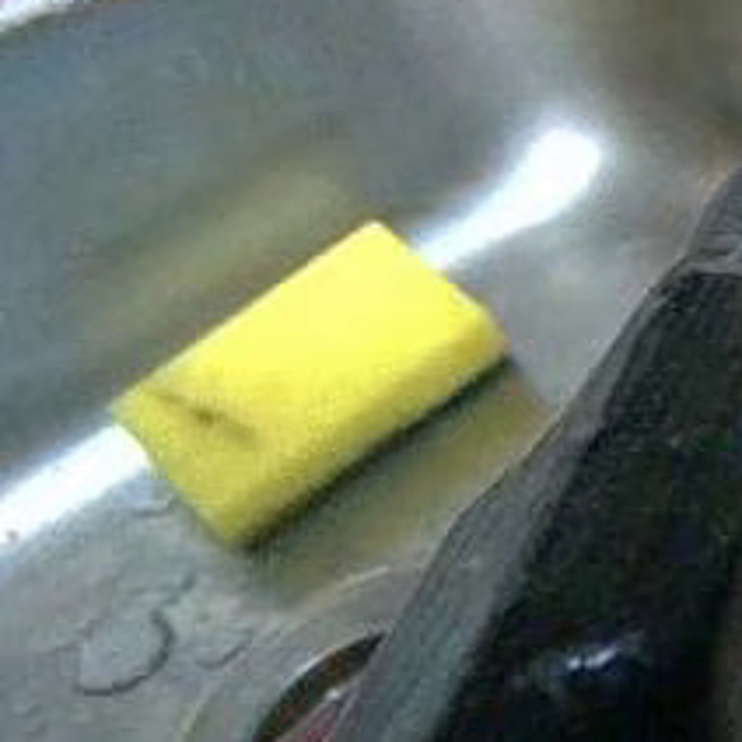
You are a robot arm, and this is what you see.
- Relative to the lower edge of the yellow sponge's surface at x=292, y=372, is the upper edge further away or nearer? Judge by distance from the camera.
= Further away.
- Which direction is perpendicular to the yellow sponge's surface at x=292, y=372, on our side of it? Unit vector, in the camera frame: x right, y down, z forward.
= (-0.28, -0.44, -0.85)
